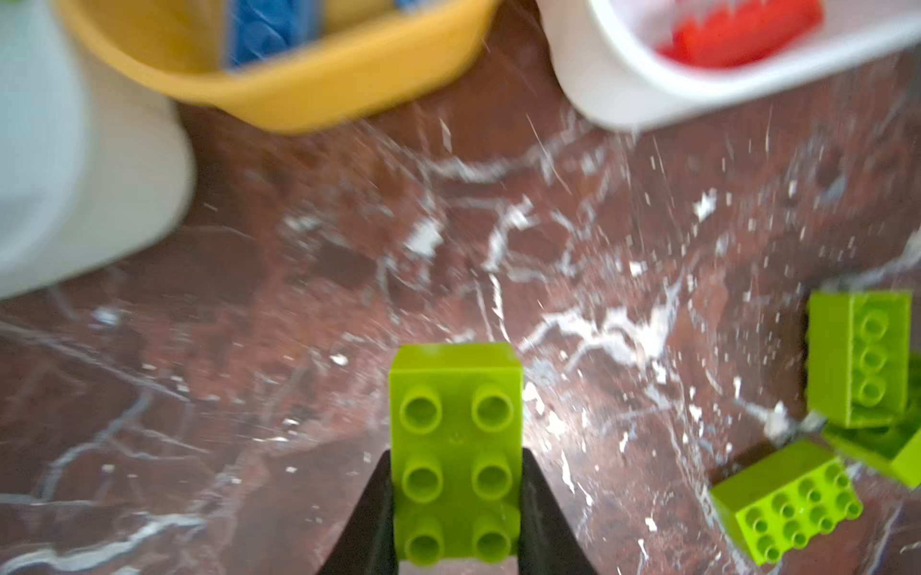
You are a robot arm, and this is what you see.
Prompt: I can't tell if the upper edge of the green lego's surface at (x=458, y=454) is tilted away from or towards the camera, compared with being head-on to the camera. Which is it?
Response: Towards the camera

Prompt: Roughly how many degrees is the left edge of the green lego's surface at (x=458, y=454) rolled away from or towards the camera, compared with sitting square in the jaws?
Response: 1 degree towards the camera

